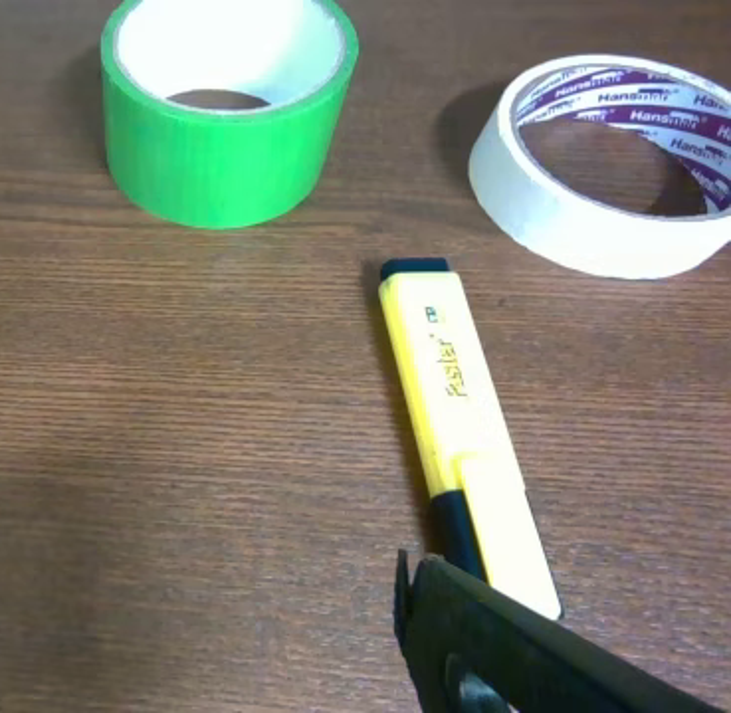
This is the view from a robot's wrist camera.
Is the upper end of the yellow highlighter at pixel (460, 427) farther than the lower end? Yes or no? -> yes
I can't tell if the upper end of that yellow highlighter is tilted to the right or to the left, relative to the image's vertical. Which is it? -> left
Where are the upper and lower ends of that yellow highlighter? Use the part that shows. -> (409, 255) and (517, 621)
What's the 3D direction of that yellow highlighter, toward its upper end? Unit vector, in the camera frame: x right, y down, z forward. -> (-0.18, -0.86, 0.49)
